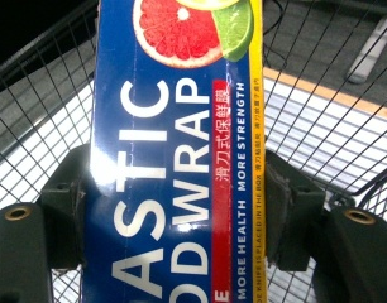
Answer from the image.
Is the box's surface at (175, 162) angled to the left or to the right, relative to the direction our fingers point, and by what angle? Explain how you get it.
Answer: Normal (right, down, forward): x=0.16, y=-0.15, z=-0.98
Fingers: x=-0.18, y=-0.31, z=0.93
Result: to the left by 2 degrees
